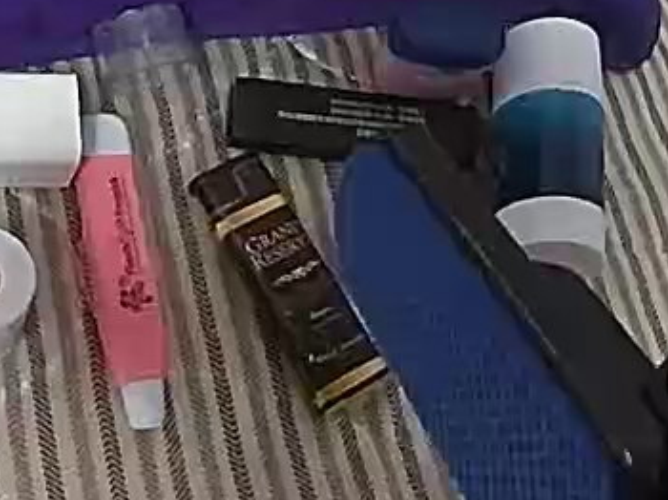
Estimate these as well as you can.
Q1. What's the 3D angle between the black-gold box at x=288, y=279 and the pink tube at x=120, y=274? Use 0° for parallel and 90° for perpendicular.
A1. 17°.

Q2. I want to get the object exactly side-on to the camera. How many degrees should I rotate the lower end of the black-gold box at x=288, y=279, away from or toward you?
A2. Turn it away from me by 9°.

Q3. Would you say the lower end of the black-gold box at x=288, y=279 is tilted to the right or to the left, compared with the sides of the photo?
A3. To the right.

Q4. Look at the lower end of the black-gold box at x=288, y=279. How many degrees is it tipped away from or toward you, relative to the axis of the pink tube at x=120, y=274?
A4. Away from me by 4°.

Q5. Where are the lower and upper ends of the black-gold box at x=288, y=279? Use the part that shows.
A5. x=354, y=397 and x=220, y=161

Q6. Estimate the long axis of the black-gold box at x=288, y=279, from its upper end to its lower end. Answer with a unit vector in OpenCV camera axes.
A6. x=0.51, y=0.84, z=-0.16

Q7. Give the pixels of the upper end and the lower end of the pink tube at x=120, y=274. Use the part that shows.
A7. x=92, y=114 and x=145, y=432

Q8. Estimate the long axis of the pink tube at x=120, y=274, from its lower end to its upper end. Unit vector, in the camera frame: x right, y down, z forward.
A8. x=-0.25, y=-0.94, z=0.25

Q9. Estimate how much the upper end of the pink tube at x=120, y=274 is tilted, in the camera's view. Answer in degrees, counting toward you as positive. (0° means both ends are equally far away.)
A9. -16

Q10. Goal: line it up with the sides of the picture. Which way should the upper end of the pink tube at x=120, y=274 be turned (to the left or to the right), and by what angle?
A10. Turn it to the right by 9°.

